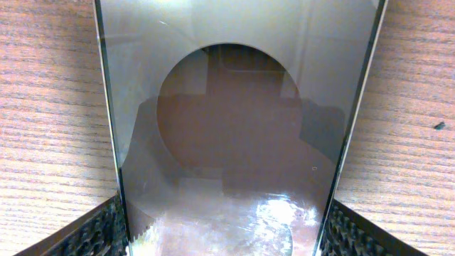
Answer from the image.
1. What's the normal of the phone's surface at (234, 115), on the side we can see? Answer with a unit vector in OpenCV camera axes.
x=0.00, y=0.33, z=-0.94
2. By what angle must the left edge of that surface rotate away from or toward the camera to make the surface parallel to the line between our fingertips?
0 degrees
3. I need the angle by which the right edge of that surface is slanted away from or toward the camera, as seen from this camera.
Away by 2 degrees
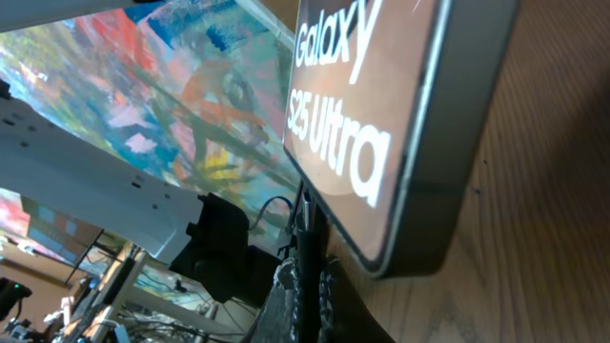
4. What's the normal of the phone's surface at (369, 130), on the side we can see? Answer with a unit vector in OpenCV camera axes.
x=-0.96, y=-0.10, z=-0.26
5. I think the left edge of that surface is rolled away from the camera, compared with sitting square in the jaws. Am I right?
Yes
